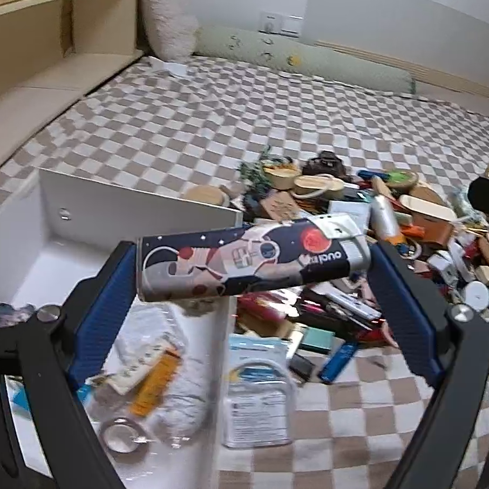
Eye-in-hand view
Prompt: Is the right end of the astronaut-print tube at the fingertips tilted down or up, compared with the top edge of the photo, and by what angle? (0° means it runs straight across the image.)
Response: up by 8°

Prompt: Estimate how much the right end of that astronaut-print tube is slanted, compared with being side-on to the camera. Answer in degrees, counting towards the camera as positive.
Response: -5

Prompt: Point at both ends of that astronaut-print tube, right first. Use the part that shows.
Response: <367, 239> and <136, 272>

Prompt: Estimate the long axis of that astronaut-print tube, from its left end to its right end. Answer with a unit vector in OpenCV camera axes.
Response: x=0.99, y=-0.14, z=0.07

